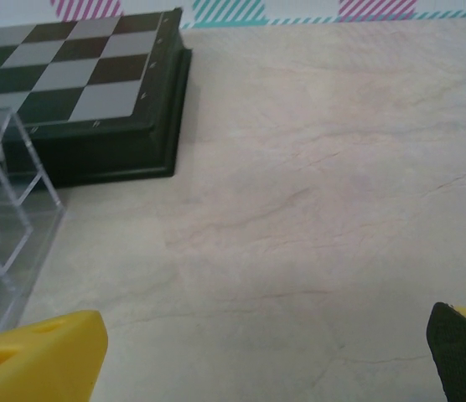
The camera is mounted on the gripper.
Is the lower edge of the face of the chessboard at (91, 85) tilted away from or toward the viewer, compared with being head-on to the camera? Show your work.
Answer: Normal (right, down, forward): (-0.14, -0.62, -0.77)
Result: Toward
